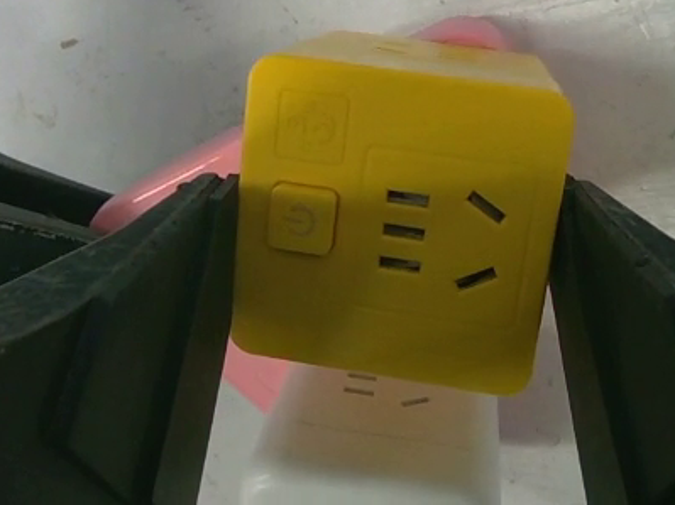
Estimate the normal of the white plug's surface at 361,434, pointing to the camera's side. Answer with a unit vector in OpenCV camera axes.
[0.08, -0.86, -0.50]
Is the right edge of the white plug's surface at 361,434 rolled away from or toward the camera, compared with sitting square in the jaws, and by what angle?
7 degrees away
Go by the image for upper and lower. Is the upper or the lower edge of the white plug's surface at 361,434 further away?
upper
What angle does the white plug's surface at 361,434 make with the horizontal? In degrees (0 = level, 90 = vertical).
86 degrees
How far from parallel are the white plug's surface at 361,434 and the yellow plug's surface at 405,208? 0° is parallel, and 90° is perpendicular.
82 degrees
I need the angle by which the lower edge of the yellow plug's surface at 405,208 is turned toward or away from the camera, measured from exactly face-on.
18 degrees away
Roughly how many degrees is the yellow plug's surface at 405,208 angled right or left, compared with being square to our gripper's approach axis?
8 degrees left
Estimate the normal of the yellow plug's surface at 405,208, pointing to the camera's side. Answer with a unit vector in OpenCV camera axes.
[-0.19, 0.35, -0.92]
